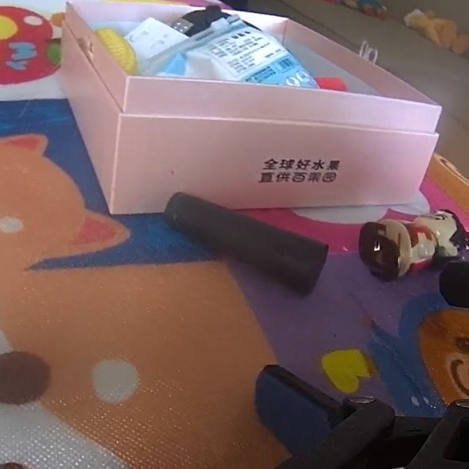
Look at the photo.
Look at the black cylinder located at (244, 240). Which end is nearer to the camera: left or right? The right end
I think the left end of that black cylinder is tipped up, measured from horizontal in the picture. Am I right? Yes
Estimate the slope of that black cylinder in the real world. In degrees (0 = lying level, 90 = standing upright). 3°
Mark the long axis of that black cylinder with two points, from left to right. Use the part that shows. (166, 206) and (320, 274)
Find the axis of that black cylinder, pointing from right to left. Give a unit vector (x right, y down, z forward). (-0.87, -0.38, 0.31)
